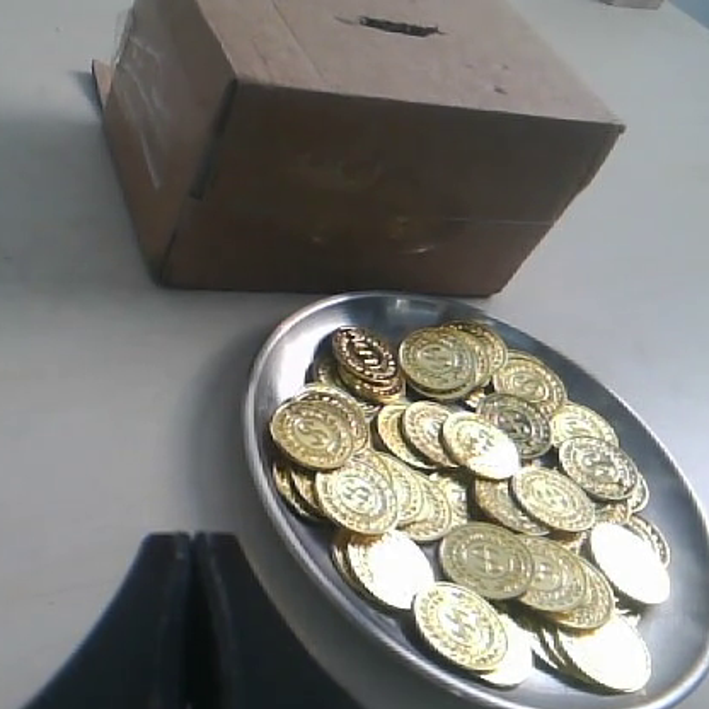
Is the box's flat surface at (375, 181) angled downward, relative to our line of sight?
yes
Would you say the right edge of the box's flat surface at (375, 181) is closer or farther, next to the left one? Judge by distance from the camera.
farther
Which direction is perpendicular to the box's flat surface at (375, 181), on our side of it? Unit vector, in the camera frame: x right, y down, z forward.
[0.37, 0.73, -0.57]
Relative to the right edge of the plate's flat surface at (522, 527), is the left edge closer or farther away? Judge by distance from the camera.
closer
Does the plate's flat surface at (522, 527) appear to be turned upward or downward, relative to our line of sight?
upward
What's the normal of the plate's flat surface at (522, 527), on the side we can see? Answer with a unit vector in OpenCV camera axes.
[0.38, -0.68, -0.62]
